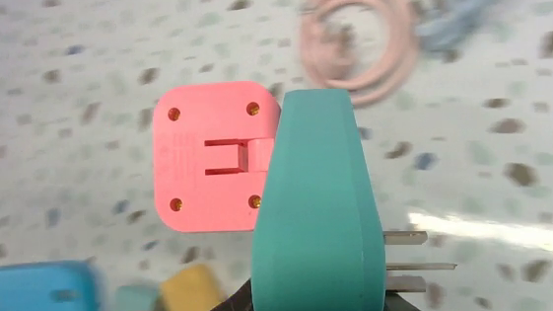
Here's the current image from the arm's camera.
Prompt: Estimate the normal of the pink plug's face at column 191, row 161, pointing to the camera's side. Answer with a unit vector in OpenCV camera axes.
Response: x=-0.27, y=-0.16, z=-0.95

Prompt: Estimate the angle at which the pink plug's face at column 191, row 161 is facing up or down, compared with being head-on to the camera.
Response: up by 9 degrees

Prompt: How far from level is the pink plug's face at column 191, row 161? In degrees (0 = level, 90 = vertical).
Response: 9 degrees

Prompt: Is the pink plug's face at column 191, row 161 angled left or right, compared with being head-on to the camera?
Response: left

